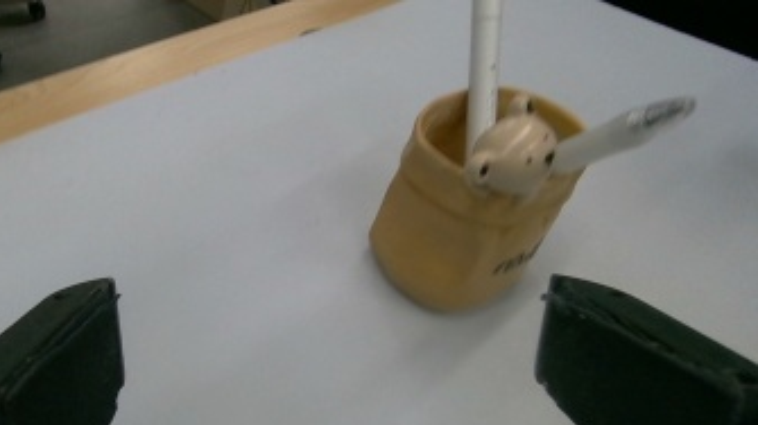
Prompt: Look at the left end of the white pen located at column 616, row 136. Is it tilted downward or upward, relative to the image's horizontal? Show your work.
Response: Ends: left column 550, row 164; right column 694, row 102
Result: down

